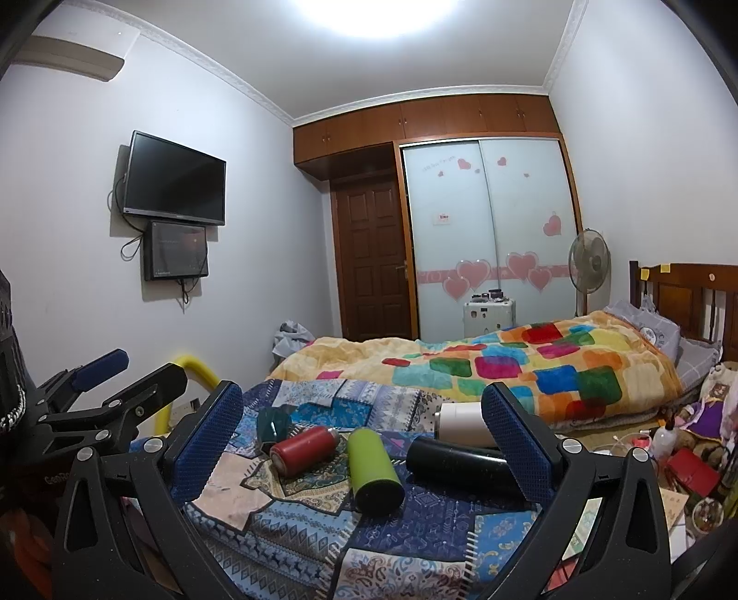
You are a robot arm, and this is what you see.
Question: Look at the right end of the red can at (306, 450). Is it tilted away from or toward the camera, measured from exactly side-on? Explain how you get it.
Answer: Ends: right (338, 432); left (274, 466)
Axis, left to right (right, down, forward): x=0.64, y=-0.12, z=0.75
Result: Away

